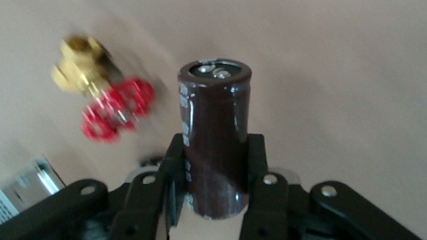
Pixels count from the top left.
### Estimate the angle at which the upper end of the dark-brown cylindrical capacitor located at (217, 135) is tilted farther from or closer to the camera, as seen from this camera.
31° closer

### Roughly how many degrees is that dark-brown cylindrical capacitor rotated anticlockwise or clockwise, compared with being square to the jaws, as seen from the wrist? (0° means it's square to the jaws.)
2° clockwise

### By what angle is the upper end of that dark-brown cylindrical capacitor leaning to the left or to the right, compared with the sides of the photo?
0°

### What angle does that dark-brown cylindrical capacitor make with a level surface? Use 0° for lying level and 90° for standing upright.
3°

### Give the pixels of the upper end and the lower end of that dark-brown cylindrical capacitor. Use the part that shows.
(217, 59) and (217, 219)

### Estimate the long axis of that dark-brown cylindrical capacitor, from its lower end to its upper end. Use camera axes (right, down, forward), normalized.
(-0.01, -0.89, -0.45)

